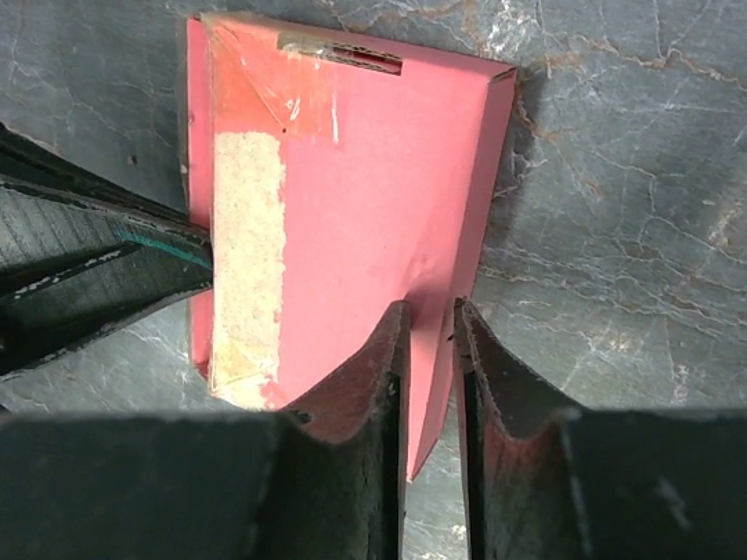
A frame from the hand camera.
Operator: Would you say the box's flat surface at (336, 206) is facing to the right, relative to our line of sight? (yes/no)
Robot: No
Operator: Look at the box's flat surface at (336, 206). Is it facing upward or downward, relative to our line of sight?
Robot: Down
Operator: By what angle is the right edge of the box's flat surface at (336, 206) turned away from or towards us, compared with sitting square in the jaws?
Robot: Towards by 20 degrees
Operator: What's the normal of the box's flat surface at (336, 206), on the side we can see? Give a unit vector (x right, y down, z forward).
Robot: (-0.44, 0.38, -0.82)
